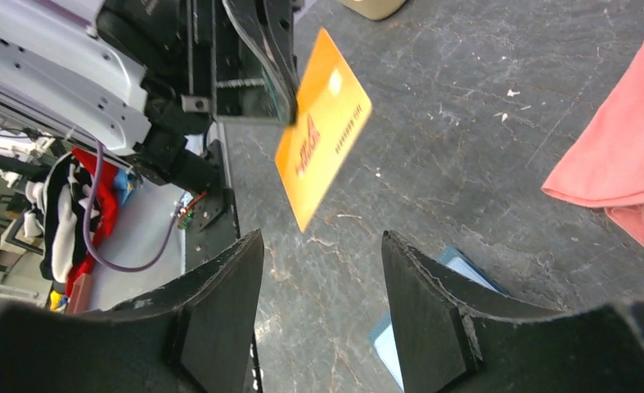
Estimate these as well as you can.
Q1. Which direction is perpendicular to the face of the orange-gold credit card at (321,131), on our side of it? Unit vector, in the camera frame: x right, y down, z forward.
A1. (-0.86, 0.03, -0.51)

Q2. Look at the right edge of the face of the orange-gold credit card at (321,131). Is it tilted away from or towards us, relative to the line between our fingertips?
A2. towards

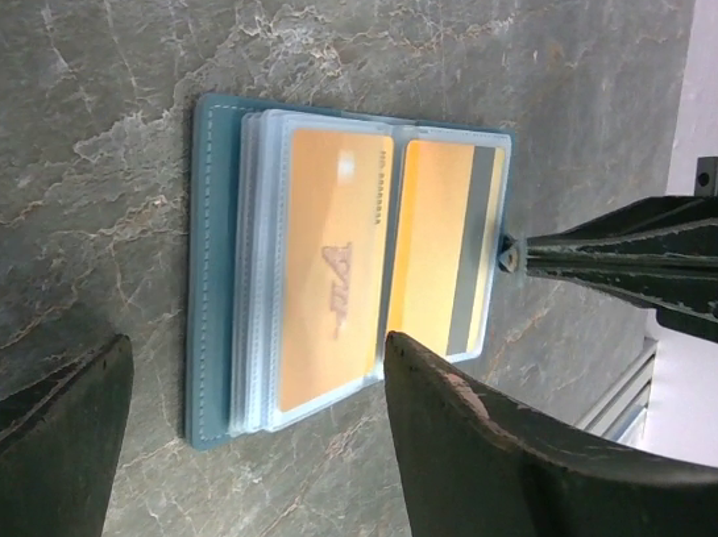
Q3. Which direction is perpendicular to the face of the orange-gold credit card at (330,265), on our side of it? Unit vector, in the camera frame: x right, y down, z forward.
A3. (0.77, 0.18, -0.61)

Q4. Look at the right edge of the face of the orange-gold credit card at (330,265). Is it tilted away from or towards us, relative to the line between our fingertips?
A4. away

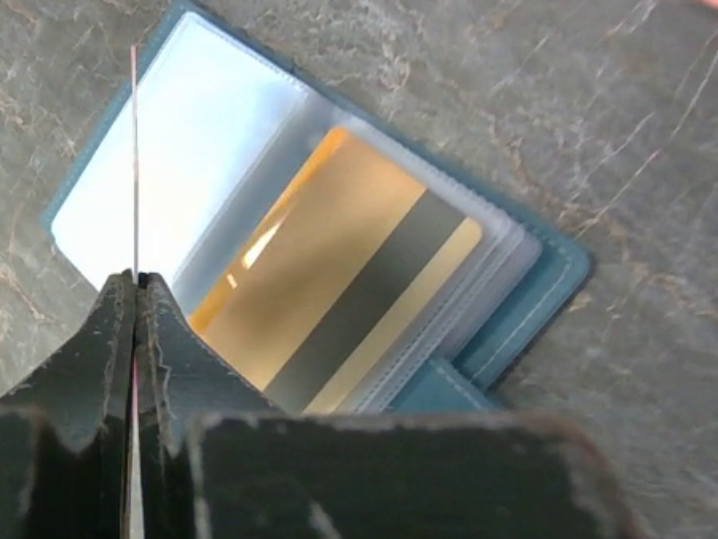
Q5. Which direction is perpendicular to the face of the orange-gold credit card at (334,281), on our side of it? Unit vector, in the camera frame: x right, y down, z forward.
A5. (-0.42, -0.16, -0.90)

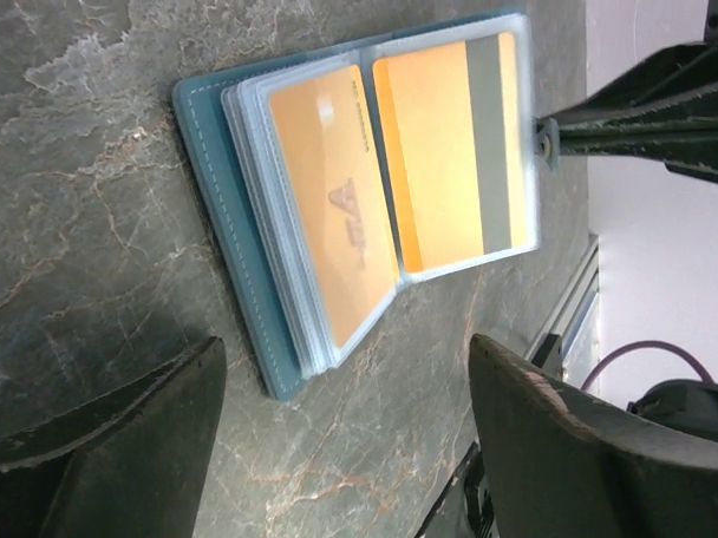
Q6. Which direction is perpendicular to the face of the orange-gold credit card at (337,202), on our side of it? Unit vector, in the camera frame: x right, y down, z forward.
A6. (0.85, 0.05, -0.53)

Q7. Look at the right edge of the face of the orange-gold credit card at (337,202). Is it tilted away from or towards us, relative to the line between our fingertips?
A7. away

